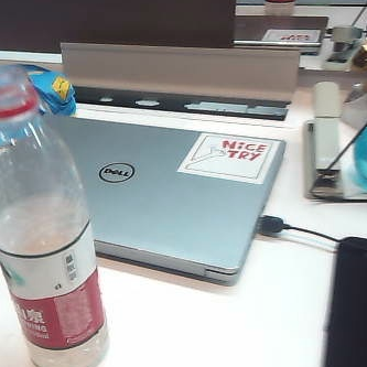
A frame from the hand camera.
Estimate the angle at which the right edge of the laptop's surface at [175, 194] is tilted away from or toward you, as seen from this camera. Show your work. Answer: Normal (right, down, forward): (-0.03, -0.83, -0.56)
Result: 4 degrees toward.
